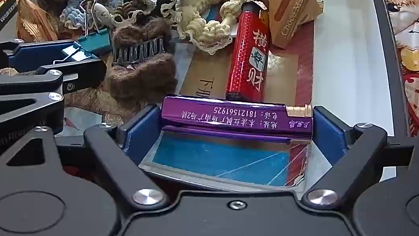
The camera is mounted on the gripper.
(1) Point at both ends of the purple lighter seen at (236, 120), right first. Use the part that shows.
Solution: (312, 125) and (161, 111)
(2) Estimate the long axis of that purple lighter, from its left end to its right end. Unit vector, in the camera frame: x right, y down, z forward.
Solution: x=0.98, y=0.11, z=-0.14
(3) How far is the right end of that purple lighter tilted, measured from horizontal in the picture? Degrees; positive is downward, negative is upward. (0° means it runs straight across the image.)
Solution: 5
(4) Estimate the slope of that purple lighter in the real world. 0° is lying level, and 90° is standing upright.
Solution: 2°.
